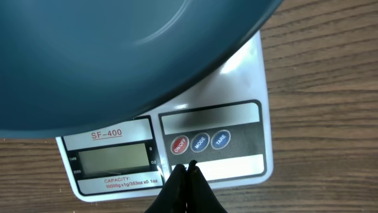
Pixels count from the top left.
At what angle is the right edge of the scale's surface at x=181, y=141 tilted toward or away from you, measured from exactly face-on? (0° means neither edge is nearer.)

toward by 6°

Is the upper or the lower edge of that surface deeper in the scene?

lower

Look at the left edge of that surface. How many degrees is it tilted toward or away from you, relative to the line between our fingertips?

away by 3°

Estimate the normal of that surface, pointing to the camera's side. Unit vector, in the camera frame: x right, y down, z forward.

(-0.05, 0.19, -0.98)

